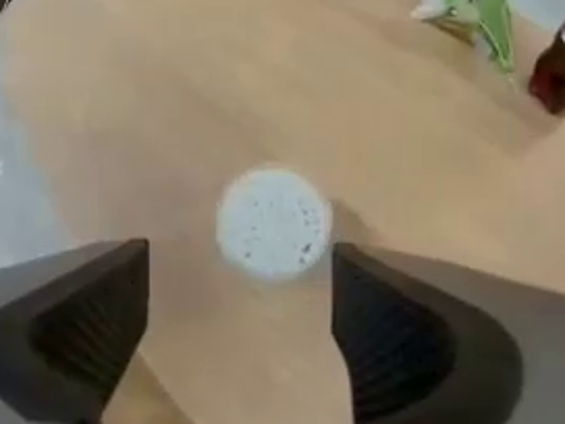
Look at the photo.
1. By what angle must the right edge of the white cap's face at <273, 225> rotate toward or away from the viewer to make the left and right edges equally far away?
turn it 3 degrees toward the viewer
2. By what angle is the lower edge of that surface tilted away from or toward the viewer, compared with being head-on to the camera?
11 degrees toward
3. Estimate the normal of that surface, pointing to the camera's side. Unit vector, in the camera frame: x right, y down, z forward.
(0.07, -0.23, -0.97)
